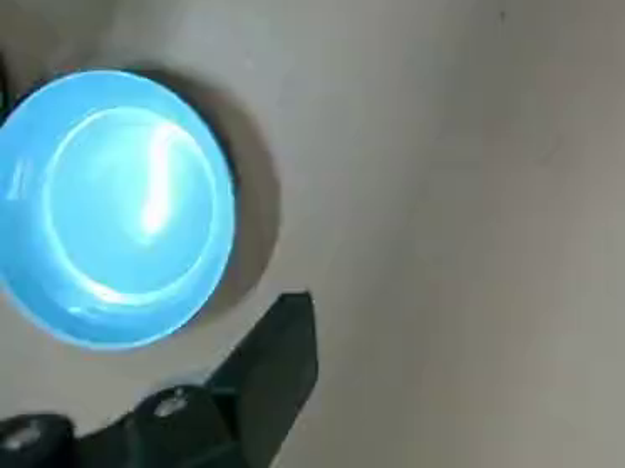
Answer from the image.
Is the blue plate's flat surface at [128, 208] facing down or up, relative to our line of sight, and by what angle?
15° down
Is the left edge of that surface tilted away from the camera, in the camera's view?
yes
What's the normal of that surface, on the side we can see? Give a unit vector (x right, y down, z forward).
[-0.45, 0.25, -0.86]
